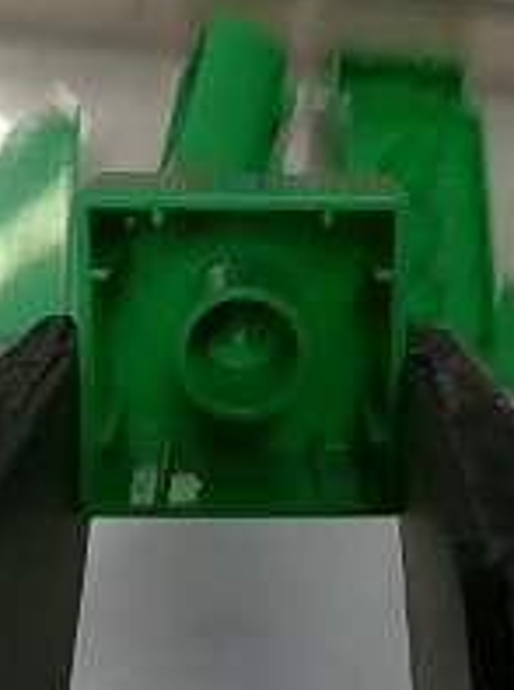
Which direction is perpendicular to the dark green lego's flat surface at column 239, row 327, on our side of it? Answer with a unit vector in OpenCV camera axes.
x=0.05, y=0.26, z=-0.96
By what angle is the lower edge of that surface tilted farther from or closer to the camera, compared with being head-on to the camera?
15° farther
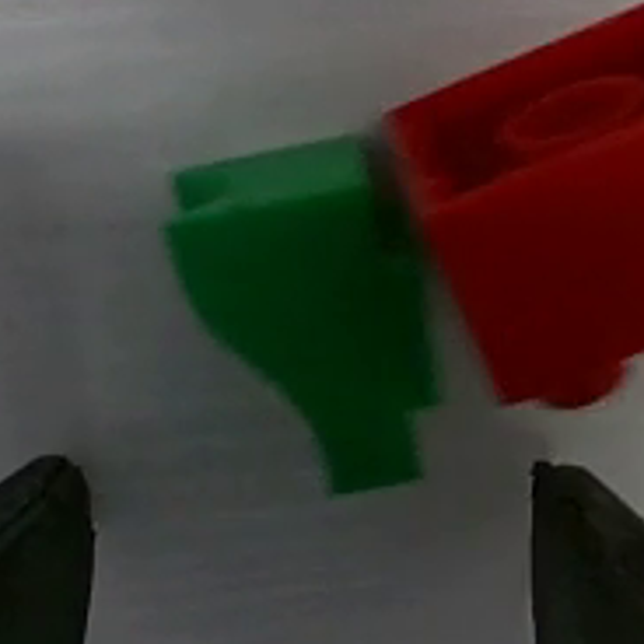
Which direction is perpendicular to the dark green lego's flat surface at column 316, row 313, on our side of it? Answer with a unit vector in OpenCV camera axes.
x=0.06, y=0.43, z=-0.90
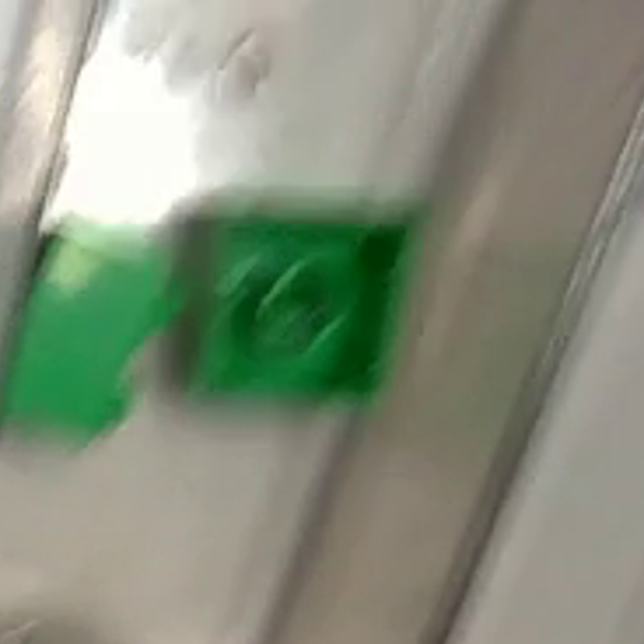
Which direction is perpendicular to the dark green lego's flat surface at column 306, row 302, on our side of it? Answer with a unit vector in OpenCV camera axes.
x=0.23, y=0.02, z=-0.97
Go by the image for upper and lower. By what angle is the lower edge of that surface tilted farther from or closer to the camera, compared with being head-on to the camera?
1° farther
